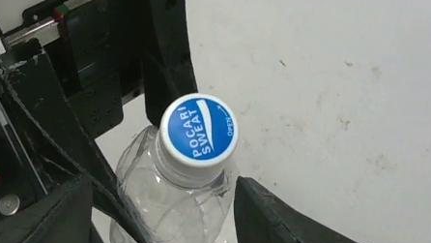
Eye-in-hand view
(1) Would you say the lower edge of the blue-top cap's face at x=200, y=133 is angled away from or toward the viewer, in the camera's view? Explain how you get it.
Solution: Normal (right, down, forward): x=0.22, y=-0.33, z=-0.92
Result: toward
